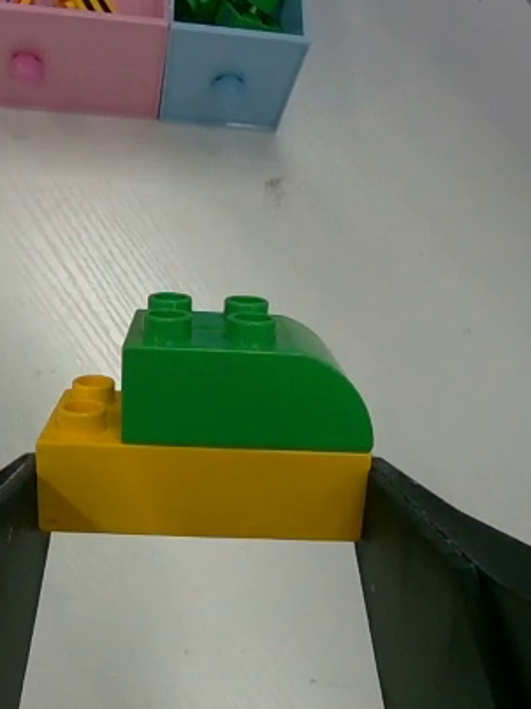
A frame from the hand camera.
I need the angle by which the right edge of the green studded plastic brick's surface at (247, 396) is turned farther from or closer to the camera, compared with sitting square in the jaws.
0°.

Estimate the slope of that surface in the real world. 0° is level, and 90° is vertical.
37°.

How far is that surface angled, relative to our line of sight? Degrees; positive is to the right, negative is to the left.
3

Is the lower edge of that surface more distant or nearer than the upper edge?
More distant.

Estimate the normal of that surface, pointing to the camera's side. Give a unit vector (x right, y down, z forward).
(0.07, 0.28, -0.96)

